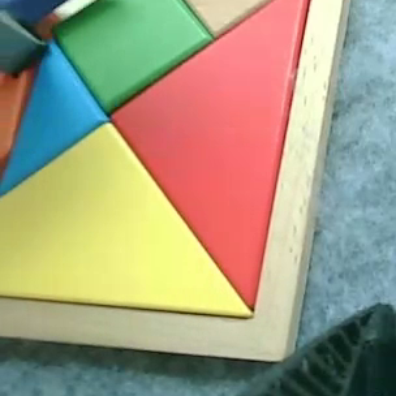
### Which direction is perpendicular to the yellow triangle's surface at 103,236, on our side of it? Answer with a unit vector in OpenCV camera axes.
(-0.38, -0.29, -0.88)

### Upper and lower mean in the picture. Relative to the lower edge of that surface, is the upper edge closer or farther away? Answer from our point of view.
farther away

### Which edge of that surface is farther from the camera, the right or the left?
left

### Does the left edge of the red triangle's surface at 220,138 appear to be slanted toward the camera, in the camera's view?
no

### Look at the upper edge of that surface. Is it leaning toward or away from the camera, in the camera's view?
away

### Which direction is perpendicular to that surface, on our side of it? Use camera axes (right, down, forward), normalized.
(-0.36, -0.30, -0.88)

